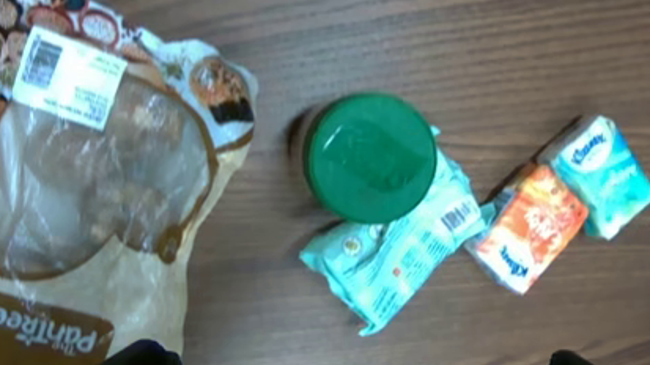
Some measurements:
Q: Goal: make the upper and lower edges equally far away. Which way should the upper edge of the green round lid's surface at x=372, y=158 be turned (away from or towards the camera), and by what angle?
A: turn it 4 deg away from the camera
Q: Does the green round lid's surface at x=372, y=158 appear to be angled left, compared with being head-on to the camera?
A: nope
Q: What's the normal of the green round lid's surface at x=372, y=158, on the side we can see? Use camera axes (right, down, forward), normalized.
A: [0.17, 0.11, -0.98]
